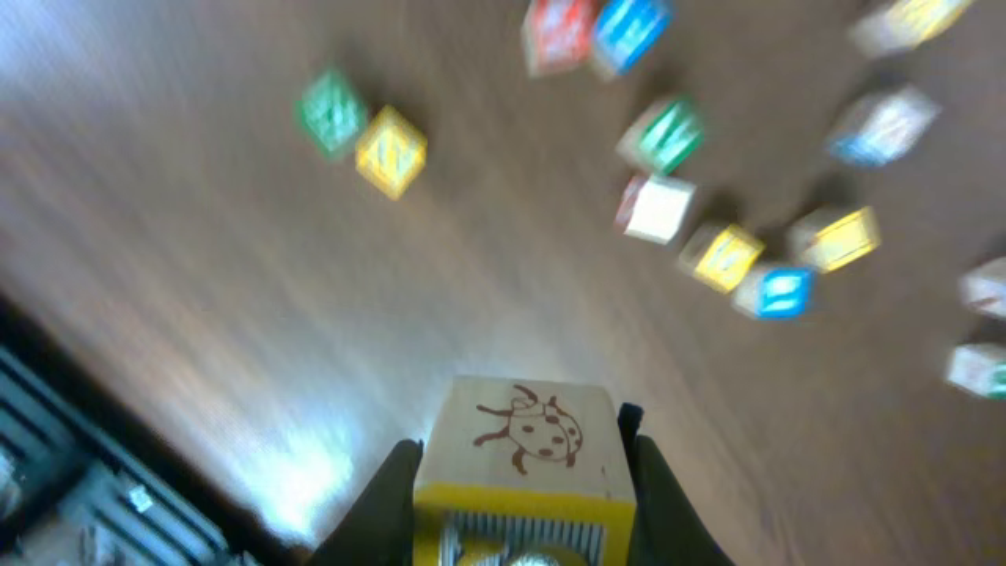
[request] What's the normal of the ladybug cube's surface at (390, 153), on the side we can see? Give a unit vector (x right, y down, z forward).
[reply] (0.11, 0.28, -0.95)
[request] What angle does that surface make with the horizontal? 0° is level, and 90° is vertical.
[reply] 1 deg.
